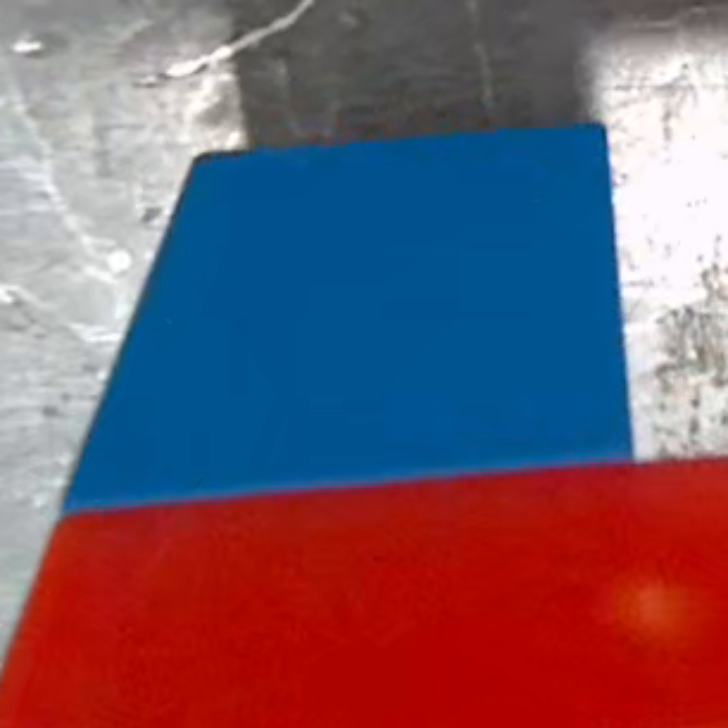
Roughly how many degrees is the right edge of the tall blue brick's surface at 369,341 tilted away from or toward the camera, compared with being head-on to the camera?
toward by 7°
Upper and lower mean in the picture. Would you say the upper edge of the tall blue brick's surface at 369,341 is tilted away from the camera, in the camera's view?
yep
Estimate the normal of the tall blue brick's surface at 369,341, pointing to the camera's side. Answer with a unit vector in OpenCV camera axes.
x=-0.07, y=-0.84, z=-0.54
